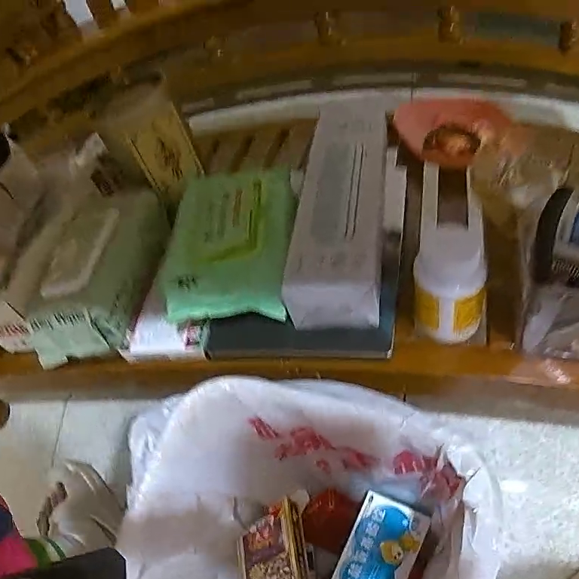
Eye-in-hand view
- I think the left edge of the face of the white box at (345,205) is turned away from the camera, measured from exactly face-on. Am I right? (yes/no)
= Yes.
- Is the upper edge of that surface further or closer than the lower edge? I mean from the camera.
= Further.
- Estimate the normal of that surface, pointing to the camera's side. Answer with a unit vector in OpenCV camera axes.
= (-0.24, -0.60, -0.76)
